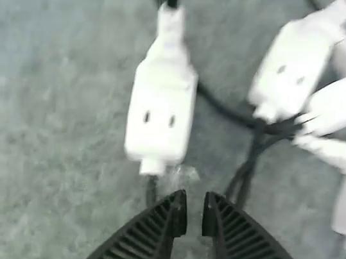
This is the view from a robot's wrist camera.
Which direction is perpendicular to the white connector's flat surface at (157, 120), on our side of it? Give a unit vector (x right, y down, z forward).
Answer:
[-0.01, -0.21, -0.98]
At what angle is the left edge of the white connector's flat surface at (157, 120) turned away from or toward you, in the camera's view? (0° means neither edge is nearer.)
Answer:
away from me by 4°
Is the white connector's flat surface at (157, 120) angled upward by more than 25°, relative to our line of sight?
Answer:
no
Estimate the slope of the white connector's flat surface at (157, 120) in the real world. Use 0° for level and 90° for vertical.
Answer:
3°
